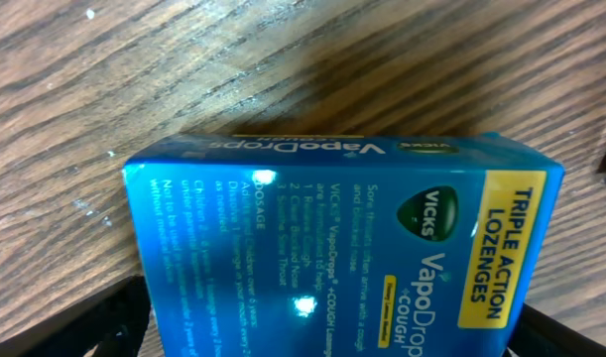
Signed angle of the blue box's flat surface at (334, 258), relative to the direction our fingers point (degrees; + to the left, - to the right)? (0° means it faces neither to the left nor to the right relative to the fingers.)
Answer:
3
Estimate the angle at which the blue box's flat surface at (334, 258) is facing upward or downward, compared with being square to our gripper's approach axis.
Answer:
6° up.
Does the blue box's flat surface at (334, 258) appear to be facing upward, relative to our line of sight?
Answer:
No.
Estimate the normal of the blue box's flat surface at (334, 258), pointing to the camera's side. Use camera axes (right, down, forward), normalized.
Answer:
[-0.04, 0.32, -0.94]
